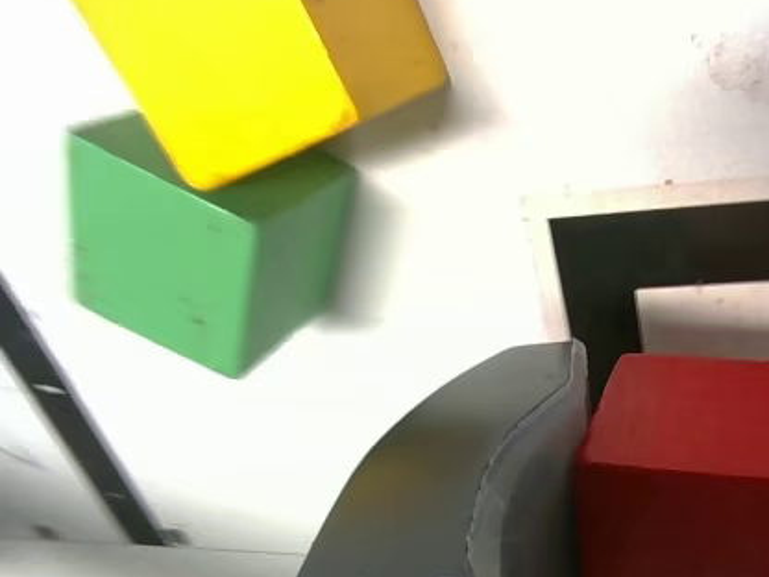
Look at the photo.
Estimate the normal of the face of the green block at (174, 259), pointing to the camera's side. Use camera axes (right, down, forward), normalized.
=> (-0.40, 0.39, -0.83)
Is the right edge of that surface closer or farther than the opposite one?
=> closer
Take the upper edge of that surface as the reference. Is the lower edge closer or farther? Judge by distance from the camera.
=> farther
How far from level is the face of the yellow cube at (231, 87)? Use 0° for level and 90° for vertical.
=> 2°
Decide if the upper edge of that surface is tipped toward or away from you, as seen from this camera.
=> toward
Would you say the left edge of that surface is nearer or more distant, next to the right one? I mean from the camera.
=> more distant
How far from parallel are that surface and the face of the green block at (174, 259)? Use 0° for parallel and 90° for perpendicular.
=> 4°
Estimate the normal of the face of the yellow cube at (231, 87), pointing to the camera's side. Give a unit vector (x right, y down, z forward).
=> (-0.43, 0.44, -0.79)
